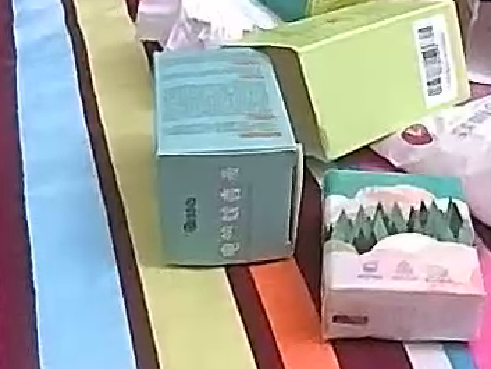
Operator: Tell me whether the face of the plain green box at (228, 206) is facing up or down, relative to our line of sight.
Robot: Down.
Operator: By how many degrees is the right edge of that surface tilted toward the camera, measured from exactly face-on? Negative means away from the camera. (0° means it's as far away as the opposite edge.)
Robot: -5
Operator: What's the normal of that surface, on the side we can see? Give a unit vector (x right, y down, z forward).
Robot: x=0.09, y=0.50, z=-0.86
